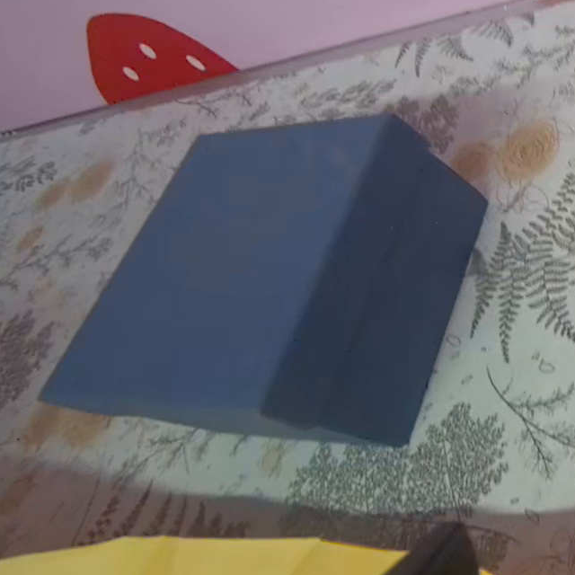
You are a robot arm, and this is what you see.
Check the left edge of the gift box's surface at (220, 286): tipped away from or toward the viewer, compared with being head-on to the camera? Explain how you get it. Normal (right, down, forward): x=-0.74, y=-0.41, z=-0.54
Result: away
